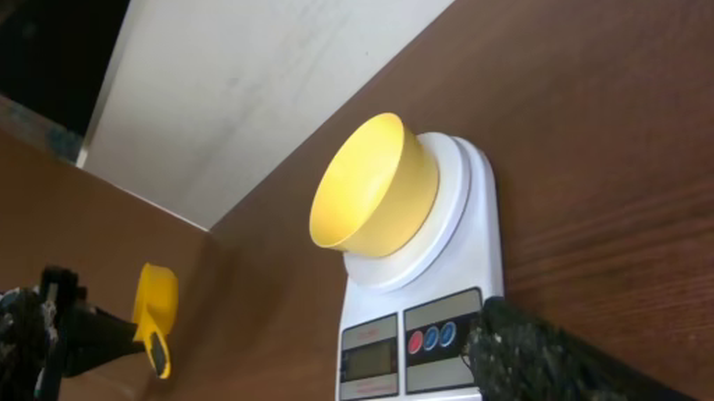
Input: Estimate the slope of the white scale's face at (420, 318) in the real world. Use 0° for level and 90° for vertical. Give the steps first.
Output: Normal (right, down, forward): [-0.79, -0.38, -0.49]
Up: [-0.78, -0.46, -0.43]
Result: 6°
